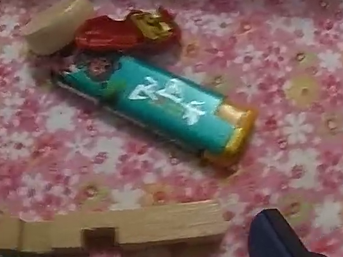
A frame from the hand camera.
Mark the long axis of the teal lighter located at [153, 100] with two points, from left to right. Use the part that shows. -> [59, 58] and [246, 142]
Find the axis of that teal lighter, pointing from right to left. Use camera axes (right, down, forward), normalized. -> [-0.87, -0.41, 0.26]
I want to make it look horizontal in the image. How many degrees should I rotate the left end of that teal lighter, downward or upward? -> Turn it downward by 24°.
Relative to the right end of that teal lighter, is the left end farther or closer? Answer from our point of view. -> Farther.
